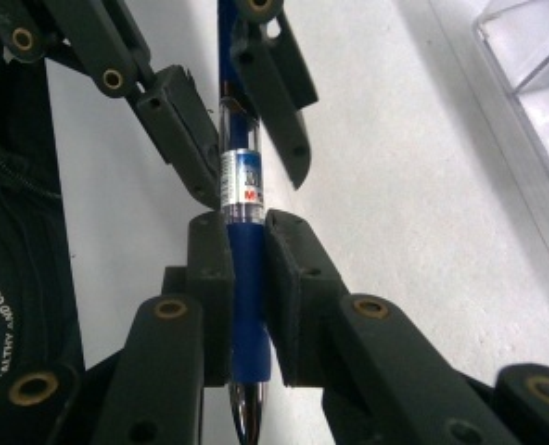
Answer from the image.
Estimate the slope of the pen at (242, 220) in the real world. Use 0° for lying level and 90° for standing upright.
3 degrees
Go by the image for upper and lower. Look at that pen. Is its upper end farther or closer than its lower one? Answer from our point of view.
Farther
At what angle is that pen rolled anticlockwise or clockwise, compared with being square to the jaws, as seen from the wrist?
Anticlockwise by 4 degrees
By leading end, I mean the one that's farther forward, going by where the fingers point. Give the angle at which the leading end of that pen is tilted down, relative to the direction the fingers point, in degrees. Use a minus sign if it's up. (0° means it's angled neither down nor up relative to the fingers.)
-61
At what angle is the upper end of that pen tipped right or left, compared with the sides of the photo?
Left by 4 degrees
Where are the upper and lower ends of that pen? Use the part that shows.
(225, 0) and (259, 442)
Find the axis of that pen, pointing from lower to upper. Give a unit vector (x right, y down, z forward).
x=-0.09, y=-0.98, z=0.18
